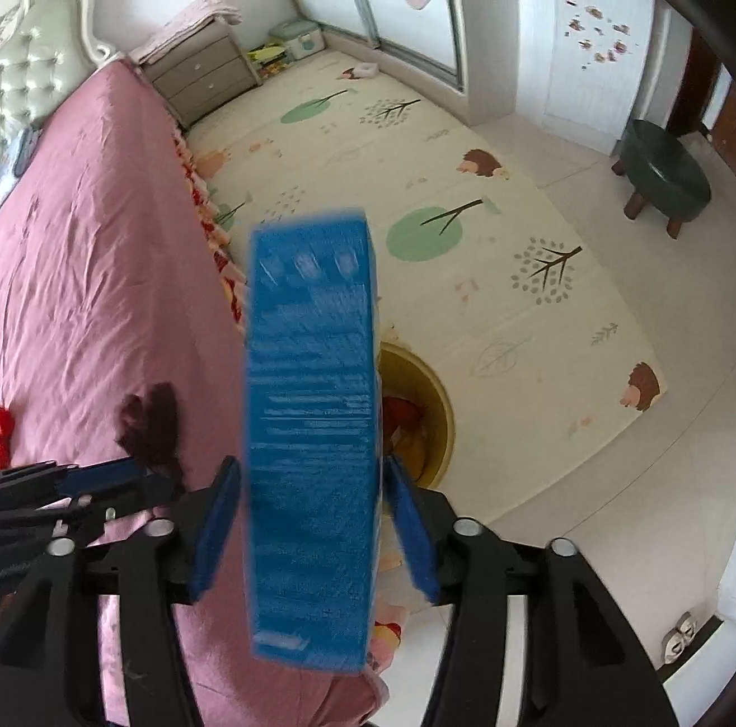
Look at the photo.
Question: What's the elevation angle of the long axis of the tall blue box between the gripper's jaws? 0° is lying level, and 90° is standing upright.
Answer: 7°

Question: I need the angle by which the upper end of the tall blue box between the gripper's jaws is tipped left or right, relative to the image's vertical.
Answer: 1° left

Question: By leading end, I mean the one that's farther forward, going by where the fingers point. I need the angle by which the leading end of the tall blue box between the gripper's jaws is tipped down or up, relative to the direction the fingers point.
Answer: 70° up

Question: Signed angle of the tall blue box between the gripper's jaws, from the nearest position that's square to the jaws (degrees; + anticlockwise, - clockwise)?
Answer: 1

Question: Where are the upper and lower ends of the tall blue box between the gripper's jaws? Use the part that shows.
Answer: <310, 210> and <315, 673>

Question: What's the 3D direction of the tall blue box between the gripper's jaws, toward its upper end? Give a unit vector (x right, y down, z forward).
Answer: [-0.03, -0.99, 0.12]

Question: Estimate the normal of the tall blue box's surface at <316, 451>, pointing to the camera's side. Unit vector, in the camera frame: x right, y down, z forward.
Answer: [-0.12, -0.12, -0.99]

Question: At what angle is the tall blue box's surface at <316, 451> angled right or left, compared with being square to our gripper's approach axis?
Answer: 17° left

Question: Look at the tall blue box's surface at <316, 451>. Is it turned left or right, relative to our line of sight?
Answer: left

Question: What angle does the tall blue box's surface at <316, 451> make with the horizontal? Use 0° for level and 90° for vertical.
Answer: 7°

